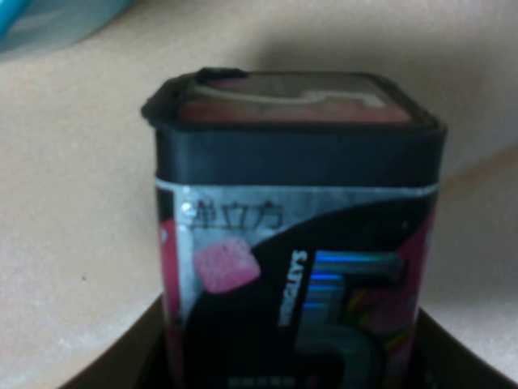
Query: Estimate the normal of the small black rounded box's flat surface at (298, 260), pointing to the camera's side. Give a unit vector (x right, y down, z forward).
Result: (0.02, 0.39, -0.92)
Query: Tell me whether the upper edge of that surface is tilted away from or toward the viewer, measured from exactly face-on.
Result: Toward
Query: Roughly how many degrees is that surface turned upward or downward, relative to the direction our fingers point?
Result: 0 deg
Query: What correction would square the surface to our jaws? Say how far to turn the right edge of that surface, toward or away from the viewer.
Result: Turn it toward the viewer by 1 deg
